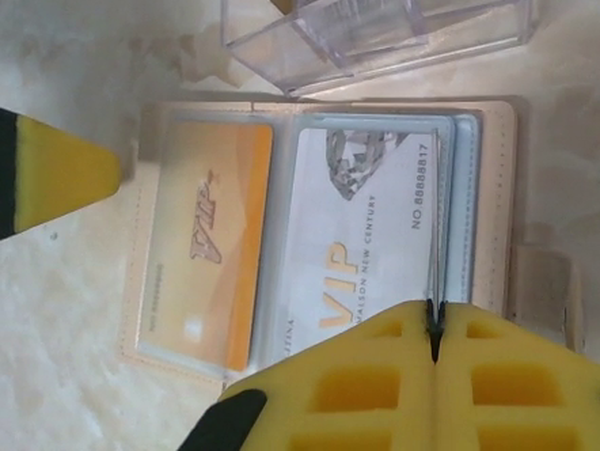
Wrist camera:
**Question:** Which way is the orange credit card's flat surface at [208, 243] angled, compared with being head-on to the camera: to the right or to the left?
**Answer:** to the left

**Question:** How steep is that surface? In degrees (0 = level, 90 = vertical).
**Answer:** 4°

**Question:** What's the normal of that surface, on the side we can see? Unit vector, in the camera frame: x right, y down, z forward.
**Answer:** (-0.68, -0.05, -0.73)

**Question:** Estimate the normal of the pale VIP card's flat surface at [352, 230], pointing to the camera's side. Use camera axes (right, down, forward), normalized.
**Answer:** (-0.63, -0.13, -0.77)

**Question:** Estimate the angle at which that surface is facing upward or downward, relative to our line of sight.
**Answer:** upward by 8°

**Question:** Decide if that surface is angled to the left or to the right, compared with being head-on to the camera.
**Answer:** to the left

